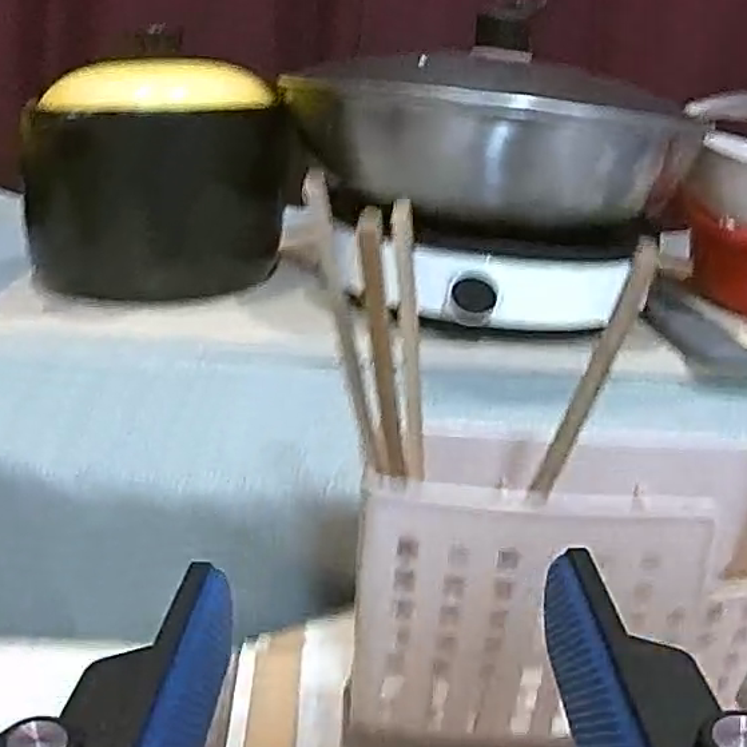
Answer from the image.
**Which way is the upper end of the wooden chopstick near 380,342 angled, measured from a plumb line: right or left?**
Left.

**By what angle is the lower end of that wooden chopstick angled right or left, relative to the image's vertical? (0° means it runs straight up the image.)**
6 deg right.

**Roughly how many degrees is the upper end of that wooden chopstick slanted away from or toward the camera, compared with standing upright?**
16 deg toward.

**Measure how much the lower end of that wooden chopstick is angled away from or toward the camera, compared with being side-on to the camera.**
34 deg away.

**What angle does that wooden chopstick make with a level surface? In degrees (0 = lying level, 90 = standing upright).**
72 deg.

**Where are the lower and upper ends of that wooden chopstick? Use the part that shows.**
395,478 and 365,207

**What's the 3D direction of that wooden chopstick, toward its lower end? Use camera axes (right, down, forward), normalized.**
x=0.10, y=0.81, z=0.58

